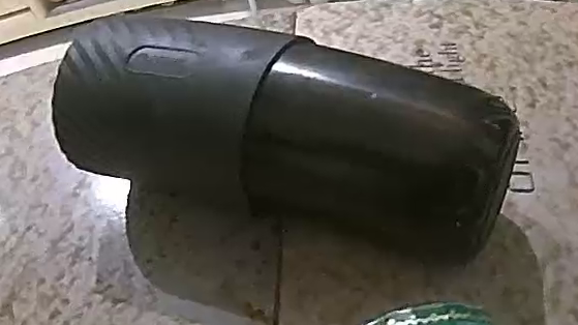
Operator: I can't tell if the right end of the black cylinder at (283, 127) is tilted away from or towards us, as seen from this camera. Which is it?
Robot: Towards
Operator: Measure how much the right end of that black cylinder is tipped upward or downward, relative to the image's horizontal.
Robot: 14° down
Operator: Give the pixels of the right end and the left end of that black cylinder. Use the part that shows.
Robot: (505, 196) and (55, 85)
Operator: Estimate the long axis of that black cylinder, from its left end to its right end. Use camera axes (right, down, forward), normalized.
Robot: x=0.92, y=0.26, z=-0.29
